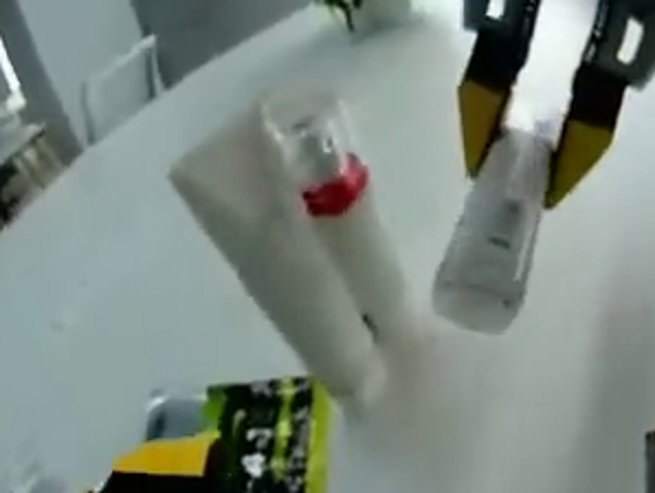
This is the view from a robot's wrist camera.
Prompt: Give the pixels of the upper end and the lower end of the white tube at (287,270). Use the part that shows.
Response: (210,136) and (374,399)

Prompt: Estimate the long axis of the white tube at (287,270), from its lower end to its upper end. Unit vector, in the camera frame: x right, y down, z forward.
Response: x=-0.40, y=-0.73, z=-0.55

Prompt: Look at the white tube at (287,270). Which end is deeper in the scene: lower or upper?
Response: Lower.

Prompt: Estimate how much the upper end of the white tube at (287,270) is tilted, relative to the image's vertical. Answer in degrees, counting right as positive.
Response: -32

